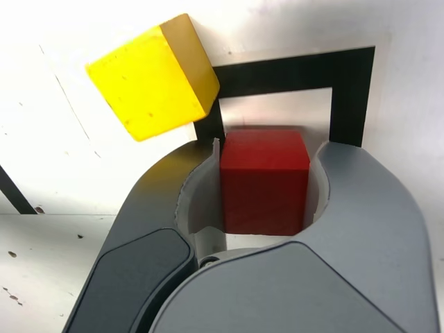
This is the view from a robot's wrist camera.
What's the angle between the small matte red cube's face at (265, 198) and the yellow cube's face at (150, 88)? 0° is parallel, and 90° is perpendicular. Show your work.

Normal (right, down, forward): (-0.13, 0.44, -0.89)
Other normal: (-0.13, 0.57, -0.81)
Result: 9°

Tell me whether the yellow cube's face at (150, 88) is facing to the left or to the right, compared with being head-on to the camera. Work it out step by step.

Normal (right, down, forward): (-0.13, 0.57, -0.81)
Result: Left

